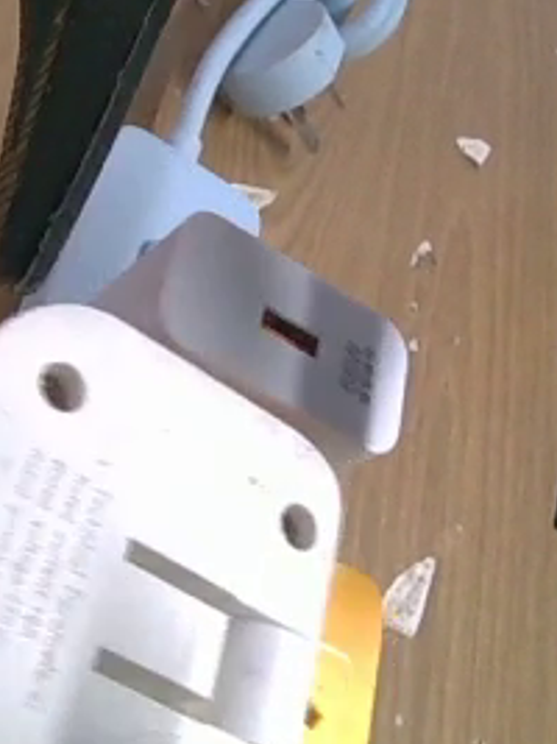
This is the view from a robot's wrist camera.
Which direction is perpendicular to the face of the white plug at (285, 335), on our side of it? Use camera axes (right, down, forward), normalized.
[0.61, -0.35, -0.71]

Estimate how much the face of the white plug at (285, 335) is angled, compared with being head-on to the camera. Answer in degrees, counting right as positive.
41

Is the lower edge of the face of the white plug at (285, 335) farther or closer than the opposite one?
closer

